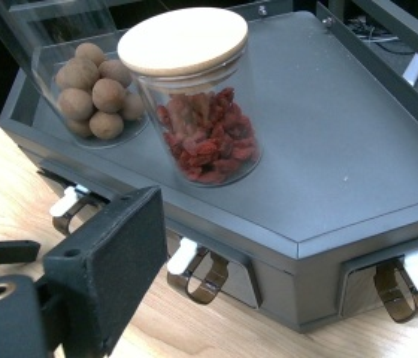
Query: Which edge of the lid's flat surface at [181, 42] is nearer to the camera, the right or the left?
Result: Right
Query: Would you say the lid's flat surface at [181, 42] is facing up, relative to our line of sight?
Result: Yes
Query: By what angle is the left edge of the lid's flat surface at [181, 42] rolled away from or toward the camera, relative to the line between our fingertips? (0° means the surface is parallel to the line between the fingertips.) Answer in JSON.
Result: {"direction": "away", "degrees": 5}
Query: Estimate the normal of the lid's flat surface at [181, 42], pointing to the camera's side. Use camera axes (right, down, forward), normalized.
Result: [-0.22, -0.65, -0.73]
